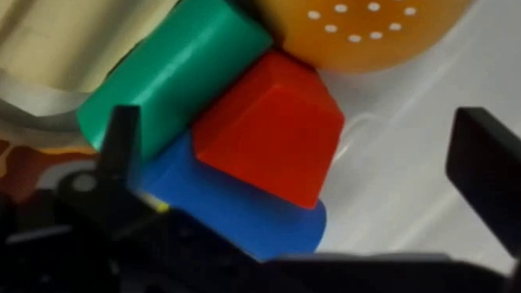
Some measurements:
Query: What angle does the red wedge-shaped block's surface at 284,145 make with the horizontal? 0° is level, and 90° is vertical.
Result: 2 degrees
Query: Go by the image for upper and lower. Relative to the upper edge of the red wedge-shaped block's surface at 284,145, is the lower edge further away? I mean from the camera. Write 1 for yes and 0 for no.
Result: 1
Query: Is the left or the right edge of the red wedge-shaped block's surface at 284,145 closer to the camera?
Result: left
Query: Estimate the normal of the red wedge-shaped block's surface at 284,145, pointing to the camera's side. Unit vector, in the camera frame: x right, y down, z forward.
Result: (0.16, 0.55, -0.82)
